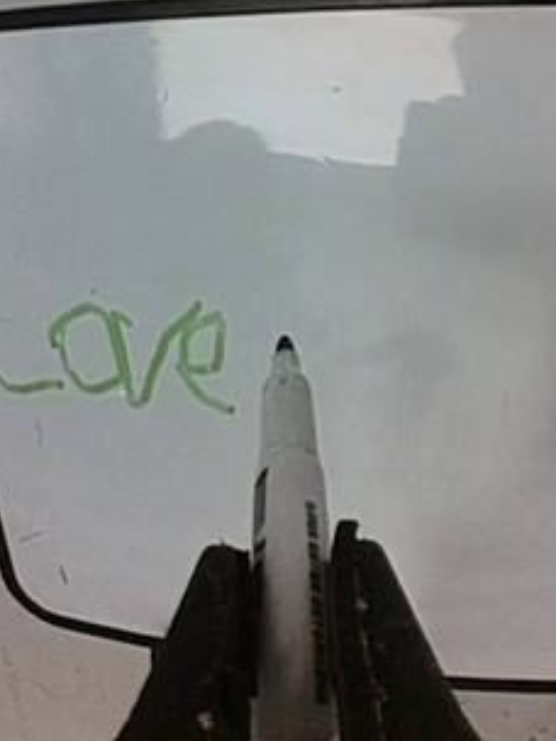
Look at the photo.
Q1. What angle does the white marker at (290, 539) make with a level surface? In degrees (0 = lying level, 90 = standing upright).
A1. 31 degrees

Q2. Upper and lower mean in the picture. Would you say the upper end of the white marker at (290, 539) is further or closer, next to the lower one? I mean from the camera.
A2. further

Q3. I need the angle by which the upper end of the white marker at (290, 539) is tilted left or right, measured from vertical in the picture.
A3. 2 degrees left

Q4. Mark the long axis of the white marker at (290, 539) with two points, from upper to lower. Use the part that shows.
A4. (284, 337) and (296, 740)

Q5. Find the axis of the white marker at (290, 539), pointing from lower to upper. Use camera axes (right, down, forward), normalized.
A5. [-0.01, -0.47, 0.88]

